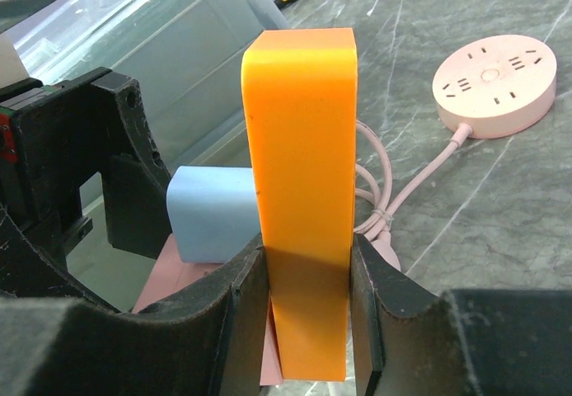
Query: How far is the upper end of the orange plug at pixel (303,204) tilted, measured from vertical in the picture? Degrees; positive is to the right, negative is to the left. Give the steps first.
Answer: Ends: upper (291,29); lower (315,383)
Result: -4
